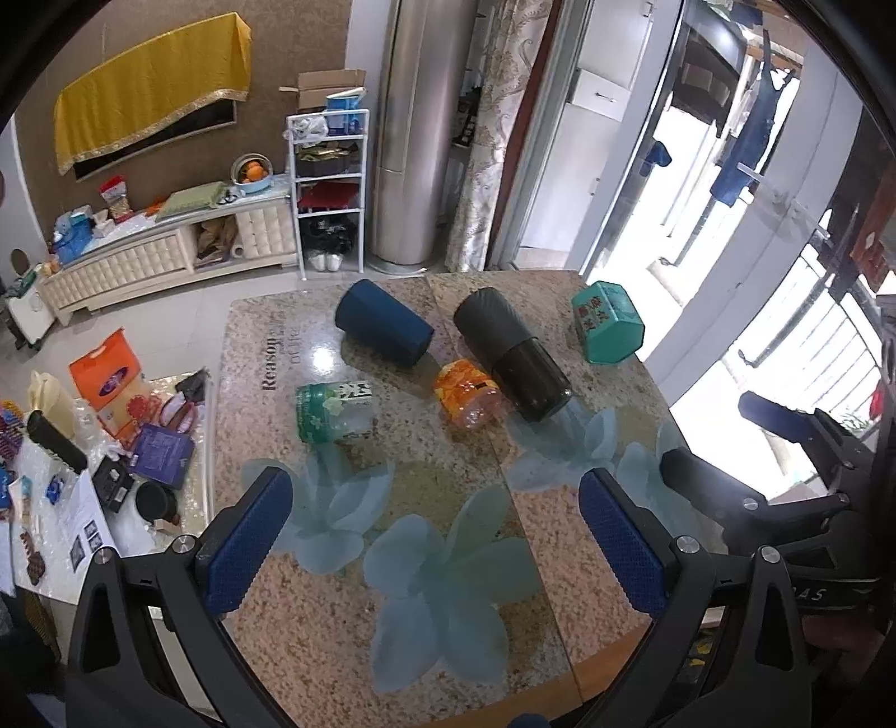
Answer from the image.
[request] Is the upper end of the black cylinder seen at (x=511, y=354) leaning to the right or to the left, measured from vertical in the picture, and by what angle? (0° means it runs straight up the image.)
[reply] Left by 36 degrees
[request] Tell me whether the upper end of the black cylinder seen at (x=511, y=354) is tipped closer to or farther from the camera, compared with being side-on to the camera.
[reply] Farther
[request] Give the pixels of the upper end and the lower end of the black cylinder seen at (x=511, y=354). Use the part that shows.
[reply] (x=468, y=296) and (x=553, y=414)
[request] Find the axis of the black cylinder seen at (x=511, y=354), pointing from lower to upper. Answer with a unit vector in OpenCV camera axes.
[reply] (-0.51, -0.79, 0.33)
